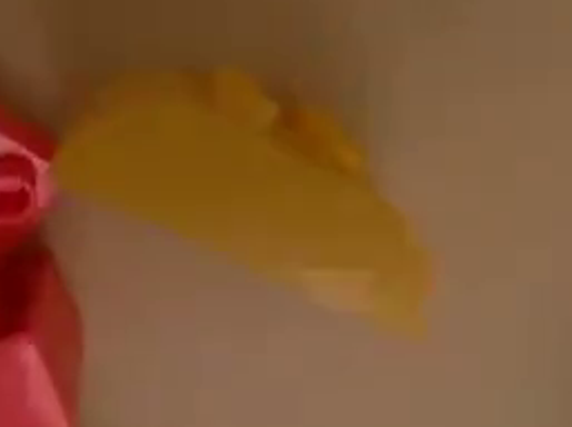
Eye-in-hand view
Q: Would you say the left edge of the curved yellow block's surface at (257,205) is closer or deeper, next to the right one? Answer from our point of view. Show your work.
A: Normal (right, down, forward): (0.20, 0.26, -0.94)
Result: closer
